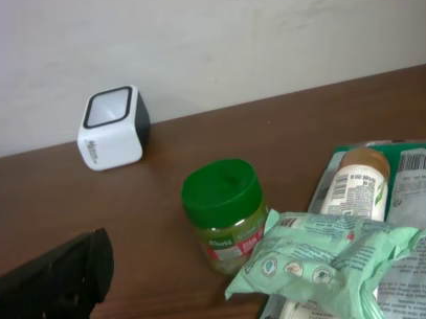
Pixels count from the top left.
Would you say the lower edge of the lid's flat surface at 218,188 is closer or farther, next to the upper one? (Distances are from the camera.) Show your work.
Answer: Normal (right, down, forward): x=-0.28, y=-0.80, z=-0.53
Result: closer
